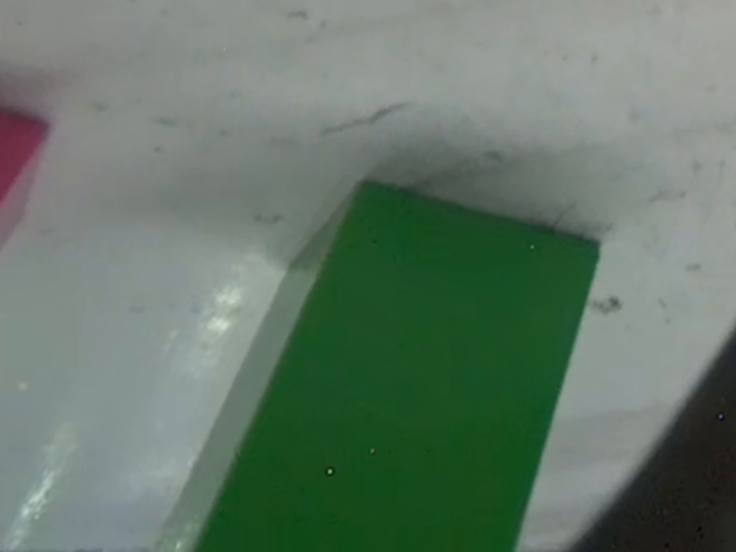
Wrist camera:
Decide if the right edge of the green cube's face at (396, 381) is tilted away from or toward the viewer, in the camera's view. Away
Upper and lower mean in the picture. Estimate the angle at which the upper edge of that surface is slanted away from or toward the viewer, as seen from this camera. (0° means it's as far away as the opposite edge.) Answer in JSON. {"direction": "away", "degrees": 13}
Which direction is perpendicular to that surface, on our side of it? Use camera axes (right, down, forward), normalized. (0.22, -0.26, -0.94)
